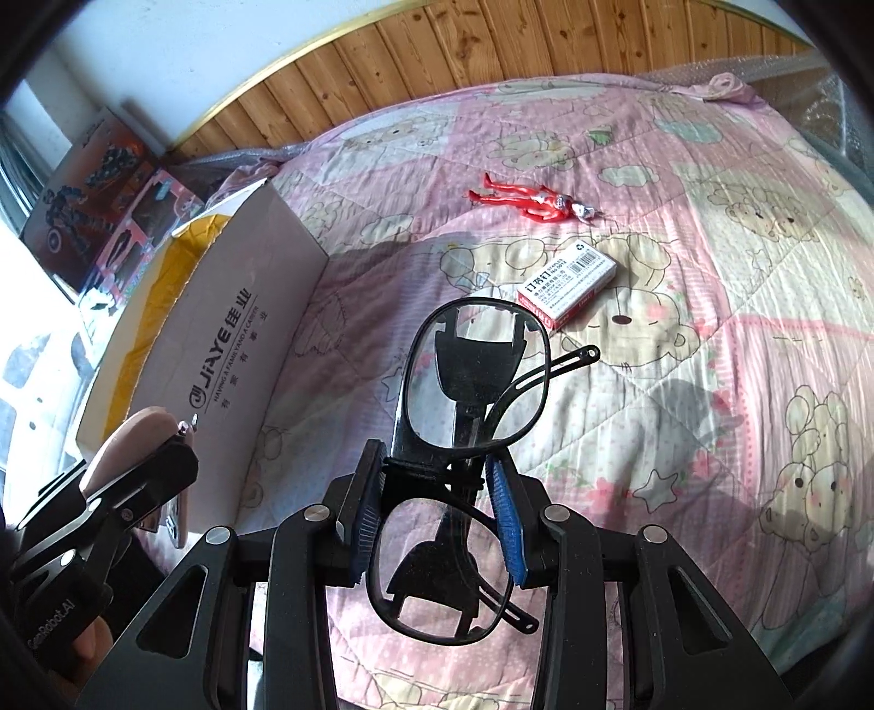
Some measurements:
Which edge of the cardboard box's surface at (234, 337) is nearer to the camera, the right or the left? Left.
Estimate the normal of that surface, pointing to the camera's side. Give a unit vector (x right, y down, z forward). [0.93, 0.02, -0.38]
